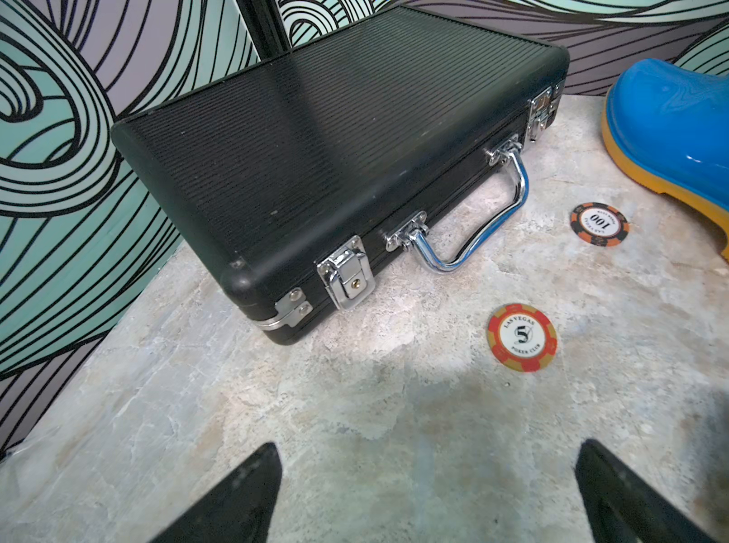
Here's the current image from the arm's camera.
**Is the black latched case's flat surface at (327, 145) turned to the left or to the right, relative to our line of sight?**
to the left

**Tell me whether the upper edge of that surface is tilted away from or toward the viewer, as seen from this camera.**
away from the viewer

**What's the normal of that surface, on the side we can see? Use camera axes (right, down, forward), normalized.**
x=-0.21, y=-0.58, z=-0.78

